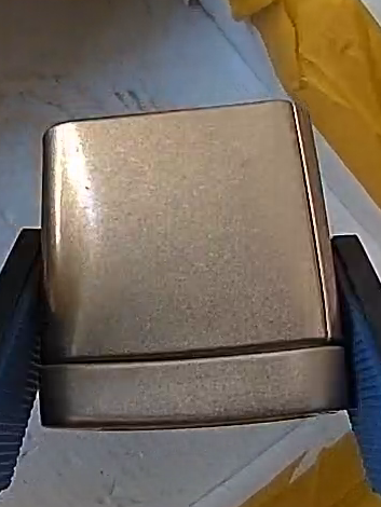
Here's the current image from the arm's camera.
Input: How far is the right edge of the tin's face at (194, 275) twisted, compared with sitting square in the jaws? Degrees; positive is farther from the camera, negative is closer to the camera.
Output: -6
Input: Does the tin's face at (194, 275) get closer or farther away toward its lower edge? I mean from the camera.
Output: Closer.
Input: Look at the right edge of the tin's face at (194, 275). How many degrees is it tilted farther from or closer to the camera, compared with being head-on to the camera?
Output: 6 degrees closer.
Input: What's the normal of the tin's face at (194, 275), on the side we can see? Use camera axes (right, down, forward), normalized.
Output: x=-0.10, y=-0.21, z=-0.97
